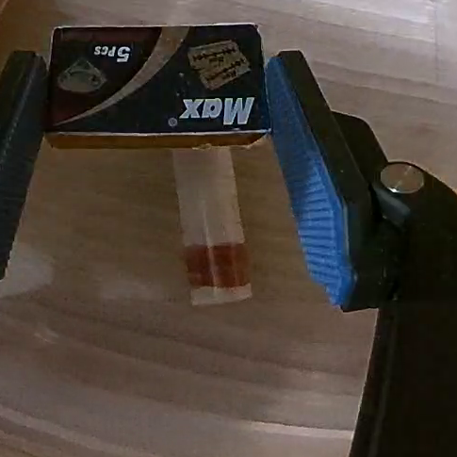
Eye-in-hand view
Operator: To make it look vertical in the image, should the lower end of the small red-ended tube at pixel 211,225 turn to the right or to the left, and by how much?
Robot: Turn it to the left by 9°.
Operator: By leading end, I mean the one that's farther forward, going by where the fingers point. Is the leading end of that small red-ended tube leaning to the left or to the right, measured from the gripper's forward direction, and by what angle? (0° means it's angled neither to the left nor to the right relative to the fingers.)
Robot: To the left by 8°.
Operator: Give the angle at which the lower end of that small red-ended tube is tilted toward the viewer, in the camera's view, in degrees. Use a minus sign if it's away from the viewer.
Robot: 11
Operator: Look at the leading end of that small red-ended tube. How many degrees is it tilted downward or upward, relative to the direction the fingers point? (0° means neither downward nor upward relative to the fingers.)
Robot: Upward by 34°.
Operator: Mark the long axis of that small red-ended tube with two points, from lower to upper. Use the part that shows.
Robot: 224,304 and 198,145
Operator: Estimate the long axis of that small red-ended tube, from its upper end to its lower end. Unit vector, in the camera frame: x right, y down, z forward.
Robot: [0.17, 0.97, -0.18]
